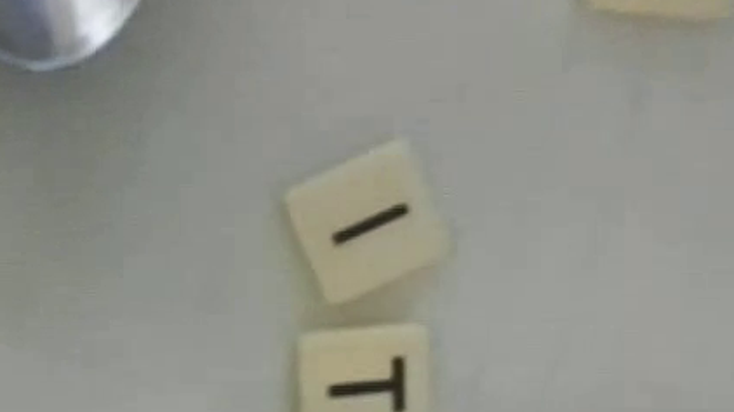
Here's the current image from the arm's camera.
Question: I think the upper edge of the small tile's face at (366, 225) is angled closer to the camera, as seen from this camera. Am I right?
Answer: yep

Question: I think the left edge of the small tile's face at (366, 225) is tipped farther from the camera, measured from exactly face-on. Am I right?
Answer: nope

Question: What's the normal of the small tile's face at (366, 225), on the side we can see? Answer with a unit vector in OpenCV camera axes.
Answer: x=0.27, y=0.20, z=-0.94

